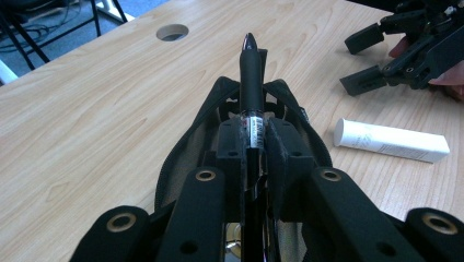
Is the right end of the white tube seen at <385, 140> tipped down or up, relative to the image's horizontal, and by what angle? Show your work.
Ends: right <449, 151>; left <334, 131>
Result: 9 degrees down
